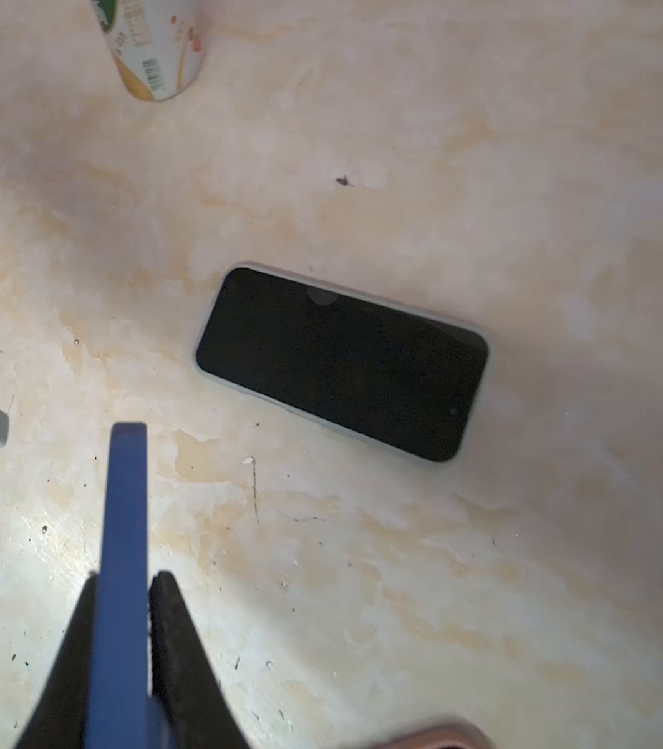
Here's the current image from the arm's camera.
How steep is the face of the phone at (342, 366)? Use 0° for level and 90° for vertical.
1°

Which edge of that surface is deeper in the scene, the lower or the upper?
upper

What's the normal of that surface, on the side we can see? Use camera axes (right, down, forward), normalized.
(0.09, -0.21, -0.97)

